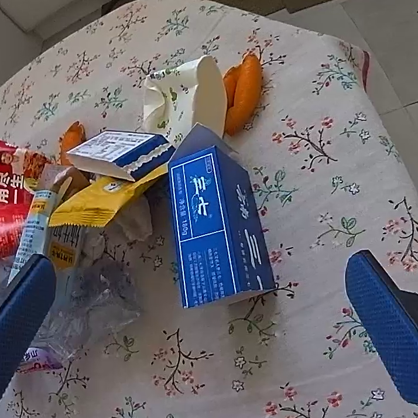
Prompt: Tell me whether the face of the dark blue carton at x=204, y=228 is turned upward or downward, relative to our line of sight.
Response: up

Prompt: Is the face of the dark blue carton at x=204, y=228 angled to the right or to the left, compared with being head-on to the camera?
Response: left

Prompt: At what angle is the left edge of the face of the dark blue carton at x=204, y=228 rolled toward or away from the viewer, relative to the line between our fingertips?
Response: 24 deg away

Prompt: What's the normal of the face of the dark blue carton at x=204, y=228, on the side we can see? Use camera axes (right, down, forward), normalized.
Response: x=-0.38, y=-0.31, z=-0.87

